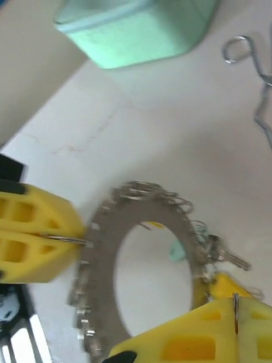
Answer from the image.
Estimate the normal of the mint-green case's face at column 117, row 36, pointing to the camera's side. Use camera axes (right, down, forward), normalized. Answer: x=-0.37, y=0.89, z=-0.28
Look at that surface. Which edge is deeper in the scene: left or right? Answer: Left.
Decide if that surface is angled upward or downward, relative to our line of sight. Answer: Down.
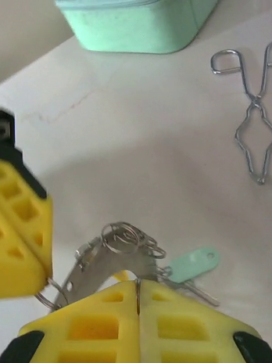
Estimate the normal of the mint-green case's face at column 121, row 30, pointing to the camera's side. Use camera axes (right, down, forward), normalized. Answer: x=-0.50, y=0.80, z=-0.33
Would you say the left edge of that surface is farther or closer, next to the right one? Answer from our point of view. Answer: Farther.
